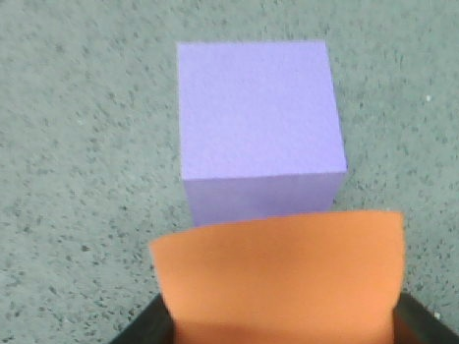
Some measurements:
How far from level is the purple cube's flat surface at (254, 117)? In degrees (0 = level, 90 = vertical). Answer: 1°
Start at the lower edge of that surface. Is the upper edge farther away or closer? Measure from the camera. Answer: farther away
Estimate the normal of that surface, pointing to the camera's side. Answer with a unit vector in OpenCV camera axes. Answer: (-0.03, -0.46, -0.89)
